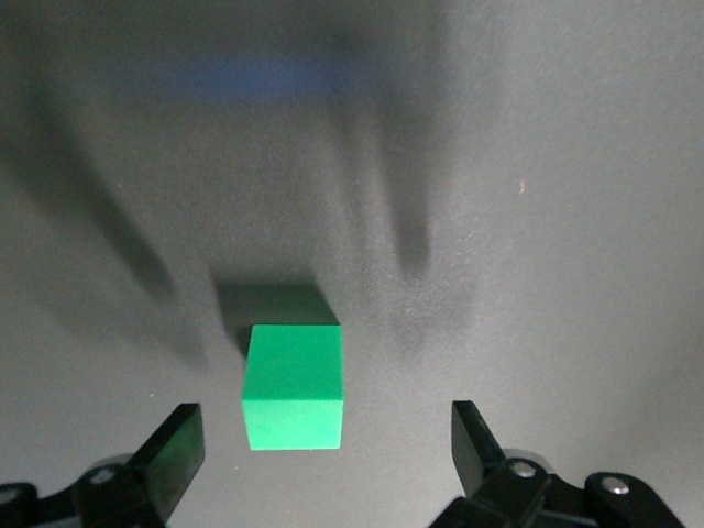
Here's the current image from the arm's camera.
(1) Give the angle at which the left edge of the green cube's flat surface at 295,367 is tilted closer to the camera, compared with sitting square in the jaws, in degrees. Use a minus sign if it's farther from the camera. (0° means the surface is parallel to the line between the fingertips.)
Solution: 4
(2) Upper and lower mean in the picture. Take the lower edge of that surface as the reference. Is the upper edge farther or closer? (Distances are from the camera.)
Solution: Farther
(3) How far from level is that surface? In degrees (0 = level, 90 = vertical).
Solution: 86 deg
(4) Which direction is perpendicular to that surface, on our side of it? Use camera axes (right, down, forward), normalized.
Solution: x=0.05, y=-0.72, z=-0.69
